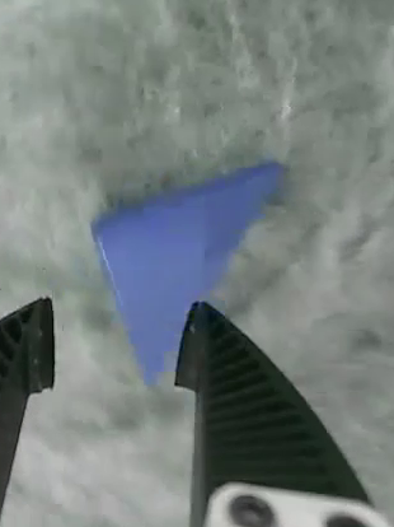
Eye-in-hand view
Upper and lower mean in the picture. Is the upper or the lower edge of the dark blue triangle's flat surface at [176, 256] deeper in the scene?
Lower.
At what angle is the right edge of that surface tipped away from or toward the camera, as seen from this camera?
Away by 11°.
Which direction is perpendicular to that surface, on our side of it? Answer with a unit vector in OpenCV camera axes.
(0.20, 0.38, -0.90)
